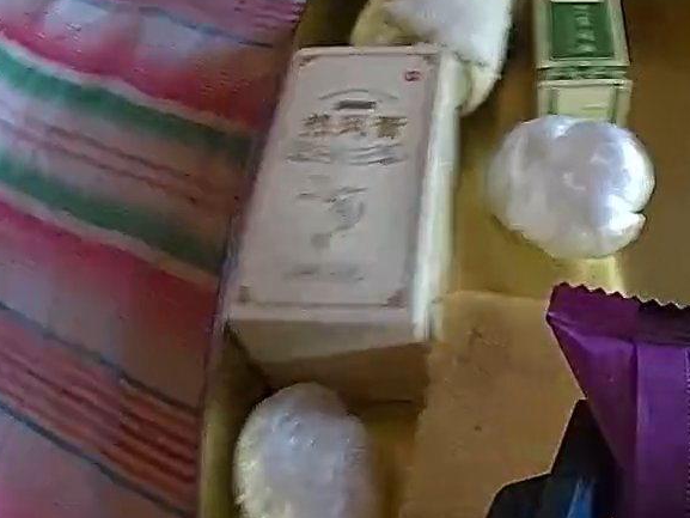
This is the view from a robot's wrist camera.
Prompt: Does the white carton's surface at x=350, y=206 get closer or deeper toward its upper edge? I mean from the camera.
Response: Deeper

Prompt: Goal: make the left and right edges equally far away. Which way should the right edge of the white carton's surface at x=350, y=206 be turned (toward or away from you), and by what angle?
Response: Turn it 12° away from me

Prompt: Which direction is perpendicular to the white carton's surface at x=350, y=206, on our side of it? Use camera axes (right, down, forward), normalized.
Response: (-0.18, -0.53, -0.83)

